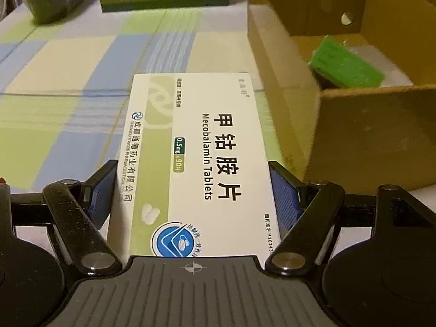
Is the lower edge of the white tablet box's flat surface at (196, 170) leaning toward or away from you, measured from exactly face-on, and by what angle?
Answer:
toward me by 34°
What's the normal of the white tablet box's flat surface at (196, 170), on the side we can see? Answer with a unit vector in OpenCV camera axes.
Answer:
x=0.04, y=-0.58, z=-0.81
